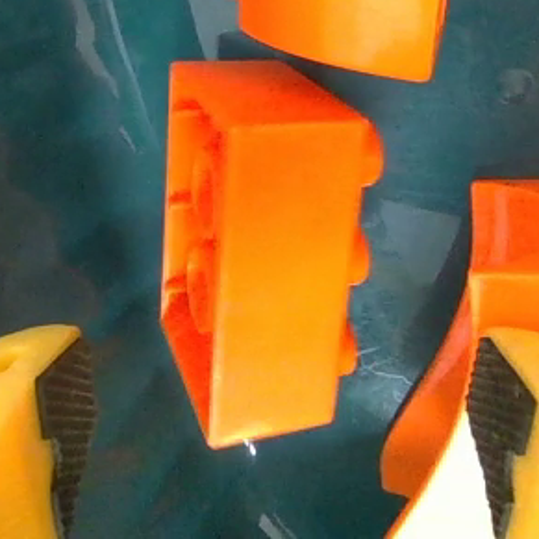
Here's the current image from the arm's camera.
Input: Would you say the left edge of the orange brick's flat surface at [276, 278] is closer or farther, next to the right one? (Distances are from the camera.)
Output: closer
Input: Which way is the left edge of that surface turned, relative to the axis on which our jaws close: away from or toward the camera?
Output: toward
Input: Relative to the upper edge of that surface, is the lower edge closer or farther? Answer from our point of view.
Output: farther
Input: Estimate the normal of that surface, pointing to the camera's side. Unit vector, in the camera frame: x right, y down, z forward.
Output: (0.19, 0.48, -0.85)
